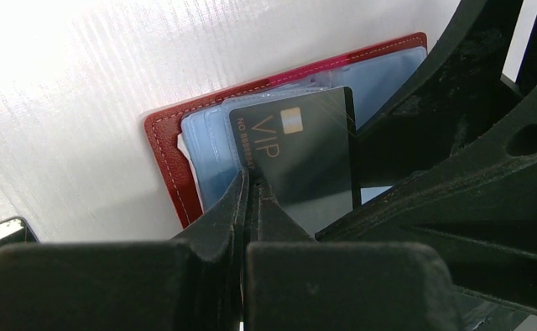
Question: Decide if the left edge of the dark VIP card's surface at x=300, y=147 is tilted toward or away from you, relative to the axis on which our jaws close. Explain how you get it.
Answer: Normal (right, down, forward): x=0.18, y=0.39, z=-0.90
Line between the fingertips: x=1.00, y=0.00, z=-0.01
Result: Toward me.

